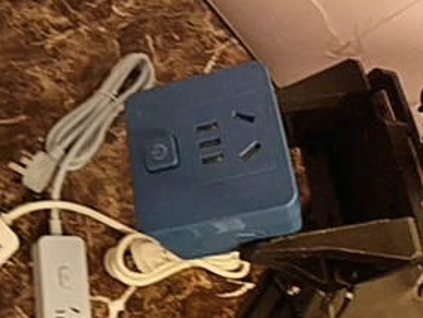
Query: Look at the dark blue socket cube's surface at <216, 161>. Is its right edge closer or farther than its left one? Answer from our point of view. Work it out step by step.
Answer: Normal (right, down, forward): x=-0.20, y=-0.35, z=-0.91
Result: Closer
